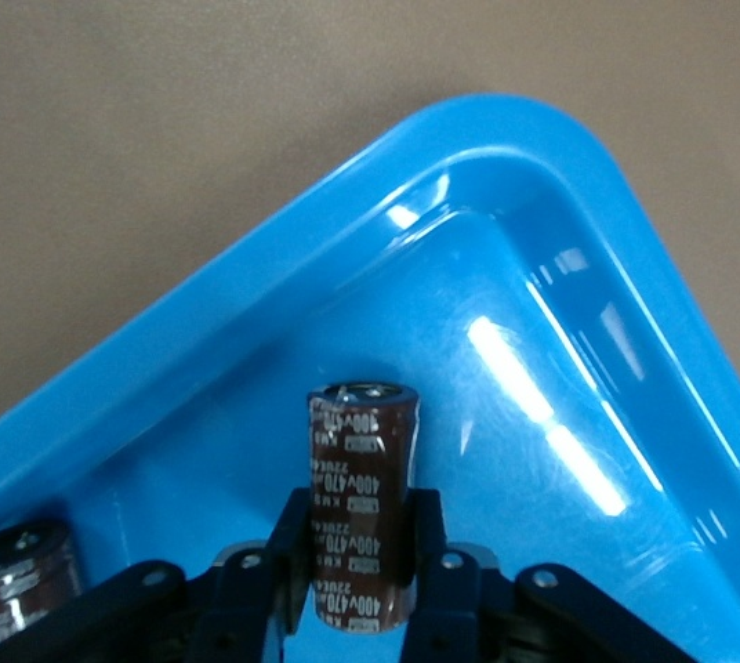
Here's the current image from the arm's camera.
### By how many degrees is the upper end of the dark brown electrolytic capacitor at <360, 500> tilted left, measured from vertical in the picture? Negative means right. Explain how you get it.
Ends: upper <359, 381>; lower <361, 633>
Result: 0

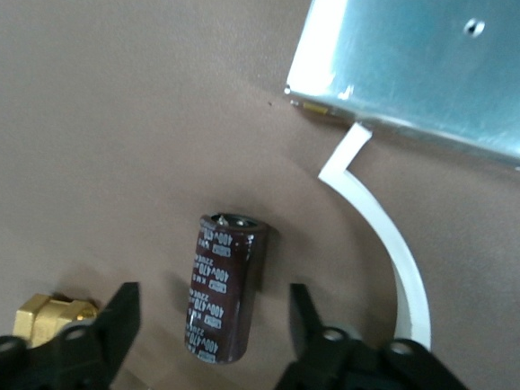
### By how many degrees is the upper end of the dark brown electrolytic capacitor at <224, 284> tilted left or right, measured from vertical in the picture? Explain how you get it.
Ends: upper <235, 214>; lower <211, 363>
Result: 9 degrees right.

